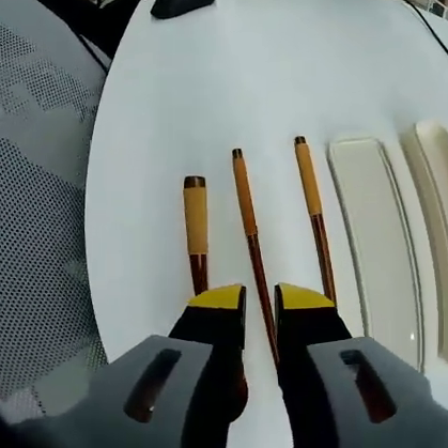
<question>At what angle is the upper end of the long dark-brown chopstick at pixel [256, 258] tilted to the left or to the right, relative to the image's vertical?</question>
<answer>to the left by 11 deg</answer>
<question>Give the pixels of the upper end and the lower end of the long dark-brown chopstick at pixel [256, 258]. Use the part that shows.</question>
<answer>[236, 148] and [278, 364]</answer>
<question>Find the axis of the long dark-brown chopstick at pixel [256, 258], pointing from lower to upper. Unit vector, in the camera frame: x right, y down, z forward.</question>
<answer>[-0.15, -0.97, 0.18]</answer>
